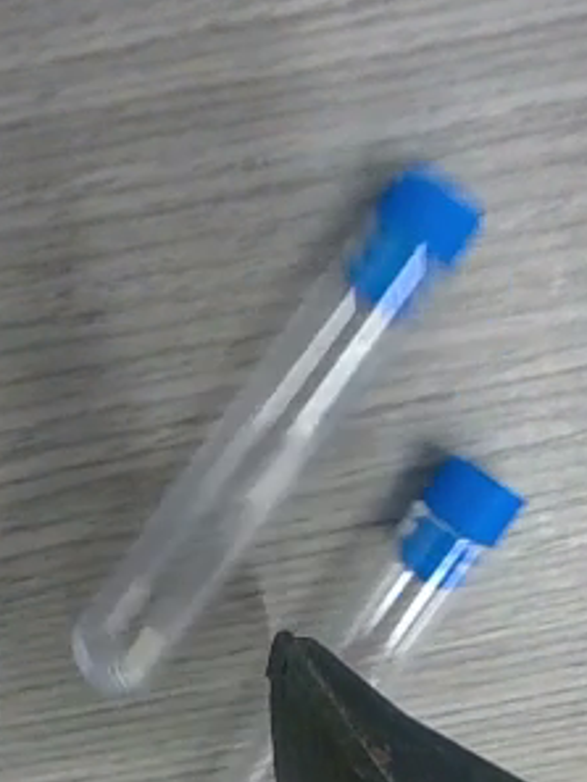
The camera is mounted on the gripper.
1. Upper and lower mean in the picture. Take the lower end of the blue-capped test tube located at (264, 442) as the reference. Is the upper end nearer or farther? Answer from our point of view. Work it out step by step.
Ends: upper (453, 185); lower (87, 681)
Axis, lower to upper (right, down, forward): (0.59, -0.80, -0.10)
Result: Nearer
